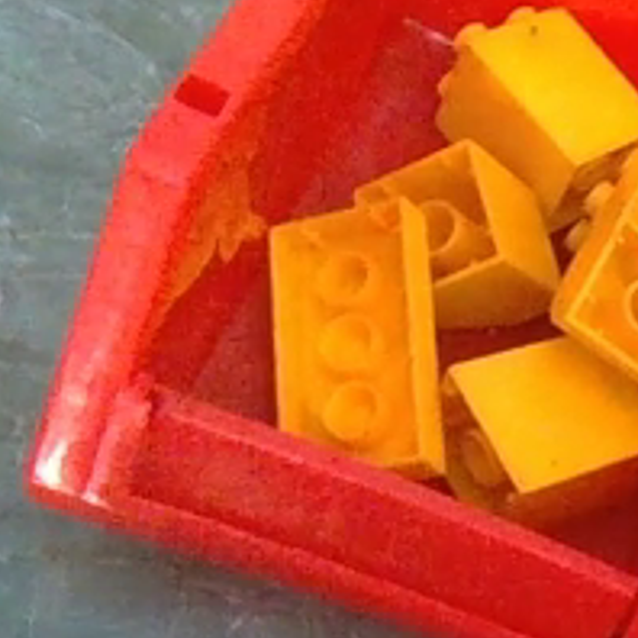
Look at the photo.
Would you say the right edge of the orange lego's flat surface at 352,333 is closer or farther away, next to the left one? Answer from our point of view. Closer
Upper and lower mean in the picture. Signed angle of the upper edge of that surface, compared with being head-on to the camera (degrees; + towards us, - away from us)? -28
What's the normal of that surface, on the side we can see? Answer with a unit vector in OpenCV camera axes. x=-0.46, y=-0.43, z=-0.78
